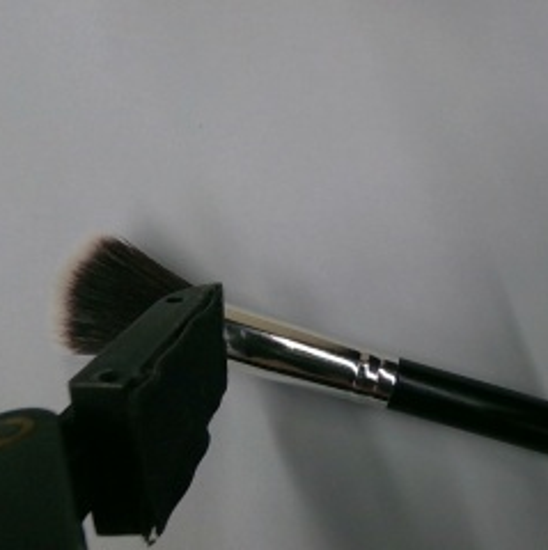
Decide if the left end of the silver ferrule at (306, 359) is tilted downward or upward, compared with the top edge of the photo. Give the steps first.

Ends: left (217, 330); right (393, 388)
Result: Up.

